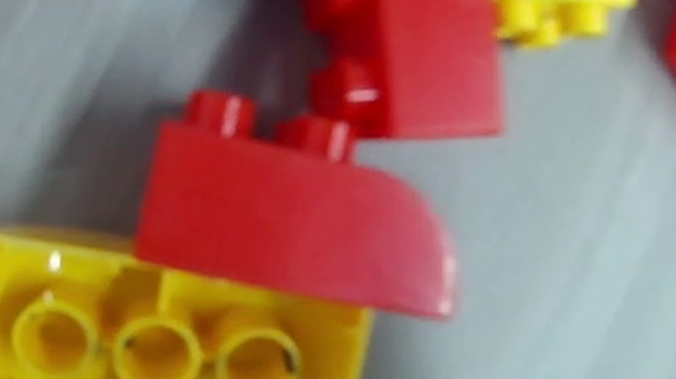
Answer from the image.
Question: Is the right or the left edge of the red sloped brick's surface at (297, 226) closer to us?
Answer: left

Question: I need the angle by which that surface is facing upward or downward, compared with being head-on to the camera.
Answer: 11 degrees down

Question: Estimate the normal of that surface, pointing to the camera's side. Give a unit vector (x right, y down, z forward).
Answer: [0.25, 0.12, -0.96]

